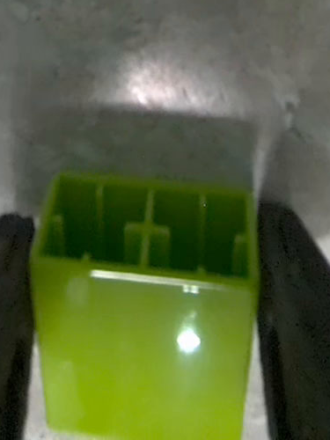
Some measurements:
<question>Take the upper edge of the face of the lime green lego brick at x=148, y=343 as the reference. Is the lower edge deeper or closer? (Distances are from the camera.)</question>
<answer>Deeper</answer>
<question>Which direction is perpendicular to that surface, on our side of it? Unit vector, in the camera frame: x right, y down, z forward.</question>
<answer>(-0.06, 0.73, -0.68)</answer>
